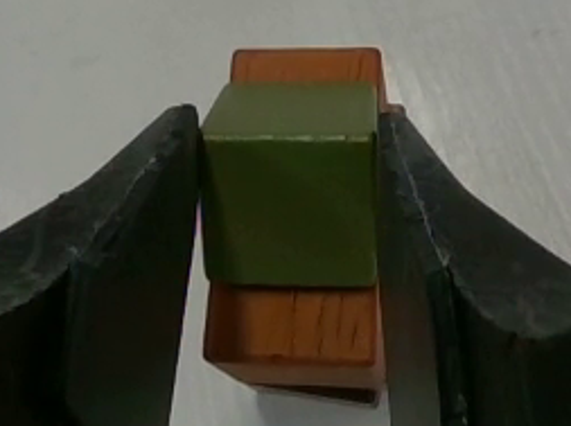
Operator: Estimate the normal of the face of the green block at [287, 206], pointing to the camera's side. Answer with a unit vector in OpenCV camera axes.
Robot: x=-0.11, y=0.54, z=-0.83
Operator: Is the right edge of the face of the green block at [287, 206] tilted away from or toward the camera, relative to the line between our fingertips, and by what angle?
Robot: 4° toward
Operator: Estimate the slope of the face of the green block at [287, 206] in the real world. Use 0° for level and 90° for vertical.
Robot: 50°
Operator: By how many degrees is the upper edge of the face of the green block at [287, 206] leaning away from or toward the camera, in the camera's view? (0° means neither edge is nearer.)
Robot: 33° toward
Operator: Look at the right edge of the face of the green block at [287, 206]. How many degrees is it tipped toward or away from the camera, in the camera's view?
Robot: 8° toward
